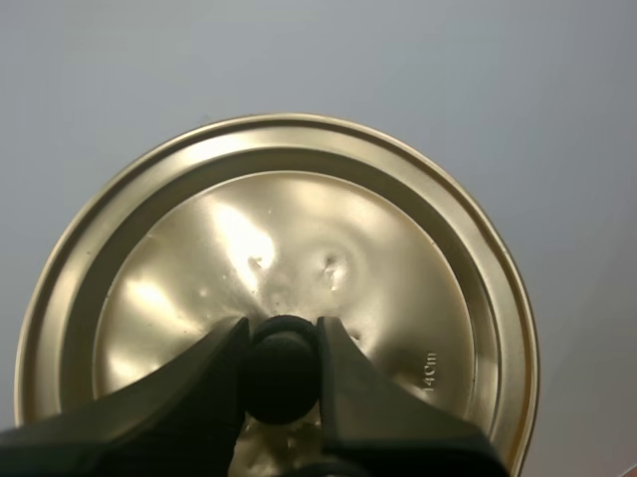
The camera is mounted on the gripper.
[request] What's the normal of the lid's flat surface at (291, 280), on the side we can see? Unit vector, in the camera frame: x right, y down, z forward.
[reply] x=0.02, y=-0.11, z=-0.99
